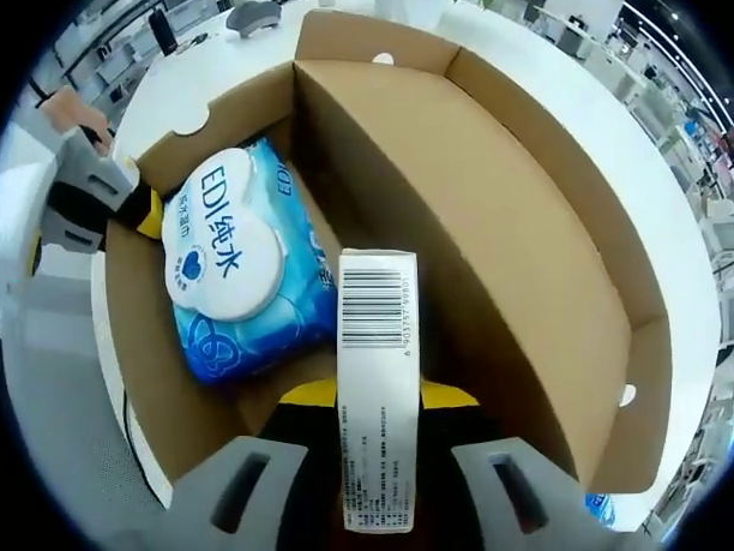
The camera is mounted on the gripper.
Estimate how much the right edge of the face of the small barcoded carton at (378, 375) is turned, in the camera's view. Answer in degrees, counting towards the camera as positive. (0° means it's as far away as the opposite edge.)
-2

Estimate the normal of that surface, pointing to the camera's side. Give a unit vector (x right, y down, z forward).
[0.00, -0.26, -0.97]

